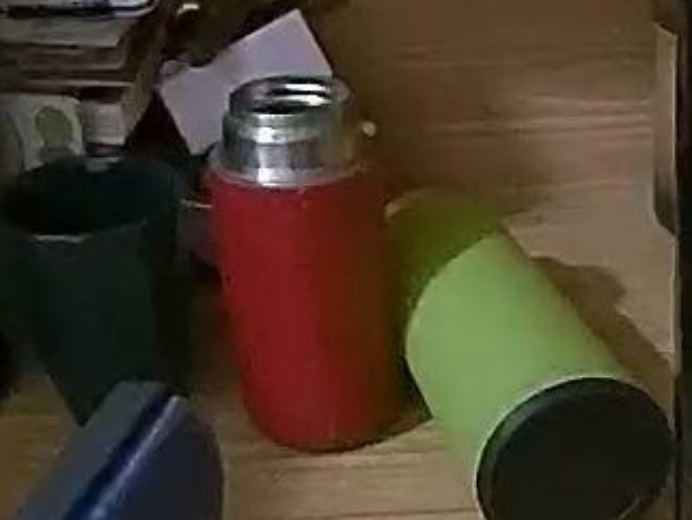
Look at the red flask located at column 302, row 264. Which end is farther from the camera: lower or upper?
The lower end.

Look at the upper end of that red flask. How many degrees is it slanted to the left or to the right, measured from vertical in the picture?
To the left by 7°.

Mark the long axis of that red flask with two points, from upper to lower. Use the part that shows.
column 281, row 76 and column 330, row 450

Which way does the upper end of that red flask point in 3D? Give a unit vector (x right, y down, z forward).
(-0.10, -0.92, -0.38)

